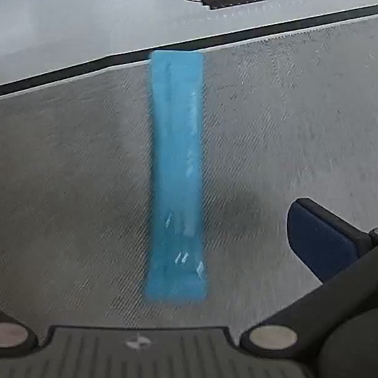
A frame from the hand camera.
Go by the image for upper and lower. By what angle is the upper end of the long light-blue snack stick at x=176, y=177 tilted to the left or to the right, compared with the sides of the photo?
1° to the right.
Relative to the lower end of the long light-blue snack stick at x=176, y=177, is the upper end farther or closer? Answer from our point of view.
Farther.
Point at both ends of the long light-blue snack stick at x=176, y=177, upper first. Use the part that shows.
x=177, y=51 and x=174, y=302
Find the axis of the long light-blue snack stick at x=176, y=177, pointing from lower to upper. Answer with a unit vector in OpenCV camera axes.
x=0.01, y=-0.99, z=0.14
